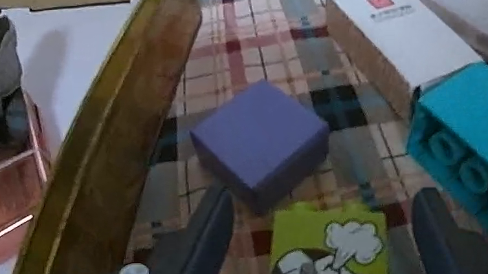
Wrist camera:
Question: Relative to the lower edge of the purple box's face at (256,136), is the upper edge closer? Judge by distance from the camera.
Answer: No.

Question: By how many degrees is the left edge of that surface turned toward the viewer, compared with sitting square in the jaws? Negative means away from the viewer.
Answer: 0

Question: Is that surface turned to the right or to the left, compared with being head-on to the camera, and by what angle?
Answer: 7 degrees to the left.

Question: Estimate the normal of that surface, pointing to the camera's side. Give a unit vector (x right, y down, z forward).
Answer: [-0.13, -0.59, -0.80]

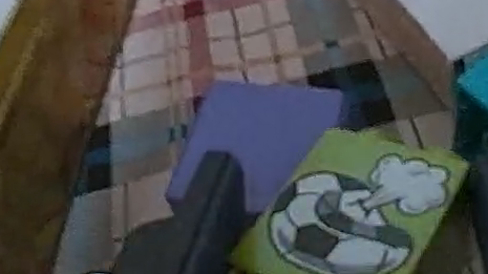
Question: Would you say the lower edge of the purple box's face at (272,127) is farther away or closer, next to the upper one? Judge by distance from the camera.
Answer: Closer.

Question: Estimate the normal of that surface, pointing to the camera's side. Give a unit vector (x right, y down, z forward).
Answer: [-0.20, -0.67, -0.71]

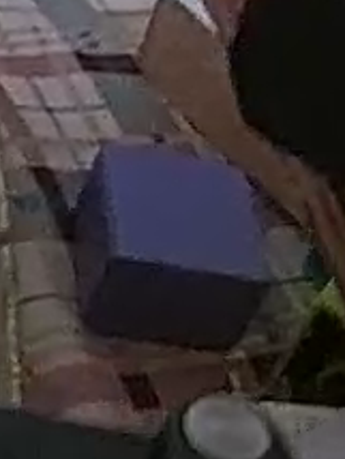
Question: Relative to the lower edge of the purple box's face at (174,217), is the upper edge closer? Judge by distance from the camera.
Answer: No.

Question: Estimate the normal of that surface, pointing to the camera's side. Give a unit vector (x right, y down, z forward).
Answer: [0.38, -0.73, -0.57]

